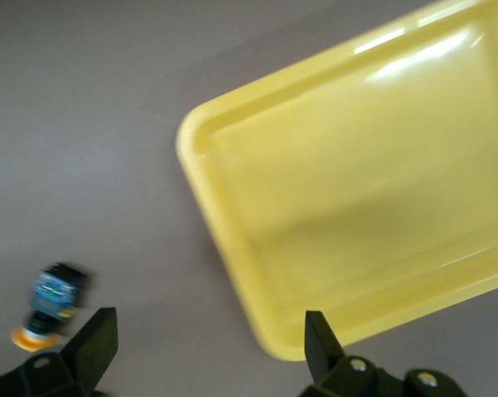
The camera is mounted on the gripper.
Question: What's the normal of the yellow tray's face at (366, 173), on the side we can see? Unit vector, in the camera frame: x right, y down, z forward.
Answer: x=0.04, y=0.13, z=-0.99

